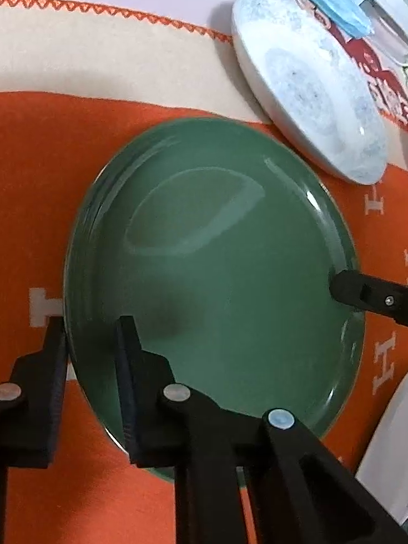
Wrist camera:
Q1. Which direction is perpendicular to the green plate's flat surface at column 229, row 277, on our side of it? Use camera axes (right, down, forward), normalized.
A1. (0.51, -0.10, -0.85)

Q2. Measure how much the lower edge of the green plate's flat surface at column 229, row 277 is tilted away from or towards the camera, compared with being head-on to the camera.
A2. 6 degrees towards

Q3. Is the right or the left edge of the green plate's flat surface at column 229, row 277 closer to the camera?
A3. left

